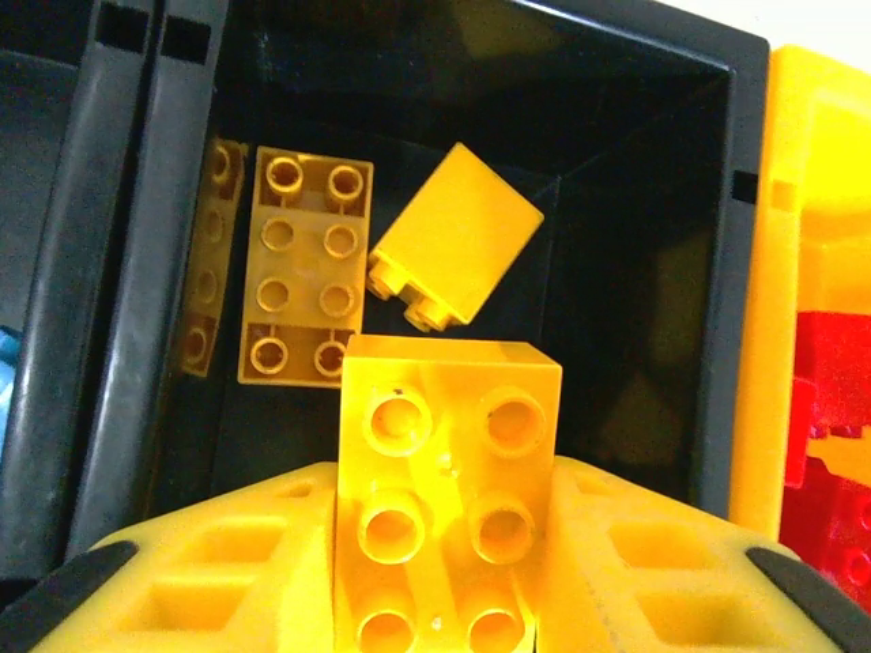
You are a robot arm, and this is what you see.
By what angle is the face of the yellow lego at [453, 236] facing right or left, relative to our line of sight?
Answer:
18° right.
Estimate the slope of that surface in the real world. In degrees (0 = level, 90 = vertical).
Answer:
1°.
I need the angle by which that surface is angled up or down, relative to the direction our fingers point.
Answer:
32° up.
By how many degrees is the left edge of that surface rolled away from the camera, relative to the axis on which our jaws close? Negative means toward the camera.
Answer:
-16
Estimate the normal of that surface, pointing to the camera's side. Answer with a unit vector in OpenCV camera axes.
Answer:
[0.26, -0.03, -0.96]
